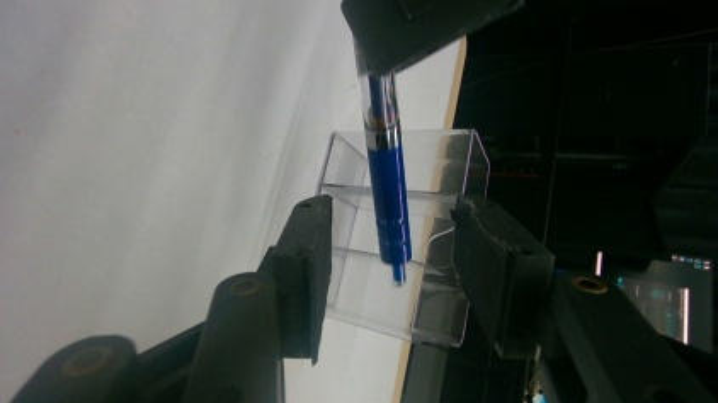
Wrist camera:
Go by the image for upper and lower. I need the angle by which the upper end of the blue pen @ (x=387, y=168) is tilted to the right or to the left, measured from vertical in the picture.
Left by 6 deg
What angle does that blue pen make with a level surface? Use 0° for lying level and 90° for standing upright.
2 deg
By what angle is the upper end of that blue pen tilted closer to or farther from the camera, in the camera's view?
Closer by 14 deg
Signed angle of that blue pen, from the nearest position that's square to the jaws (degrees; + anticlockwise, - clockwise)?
8
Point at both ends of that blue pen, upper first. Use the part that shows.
(x=373, y=45) and (x=399, y=285)
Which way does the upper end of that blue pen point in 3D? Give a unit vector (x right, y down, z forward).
[-0.13, -0.95, -0.30]
